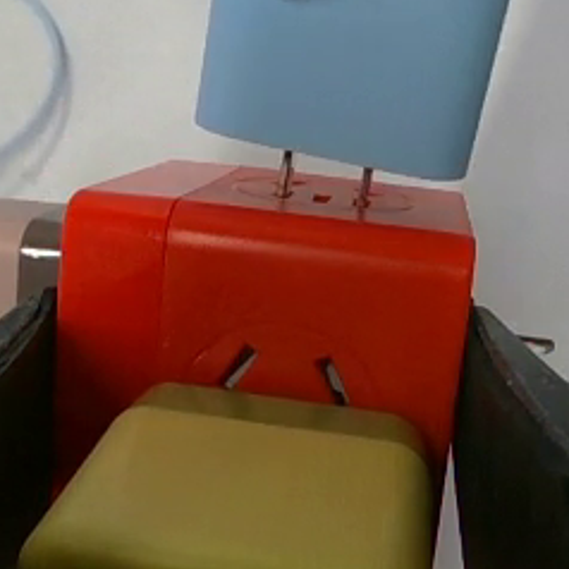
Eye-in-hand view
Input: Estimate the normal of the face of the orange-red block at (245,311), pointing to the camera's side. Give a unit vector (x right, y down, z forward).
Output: (-0.17, 0.10, -0.98)
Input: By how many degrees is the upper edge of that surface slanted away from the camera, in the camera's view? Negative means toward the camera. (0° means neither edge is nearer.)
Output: -7
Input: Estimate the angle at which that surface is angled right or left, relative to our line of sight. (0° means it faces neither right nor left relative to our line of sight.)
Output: 12° left
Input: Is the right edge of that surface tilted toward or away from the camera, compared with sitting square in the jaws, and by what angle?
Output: 8° toward the camera
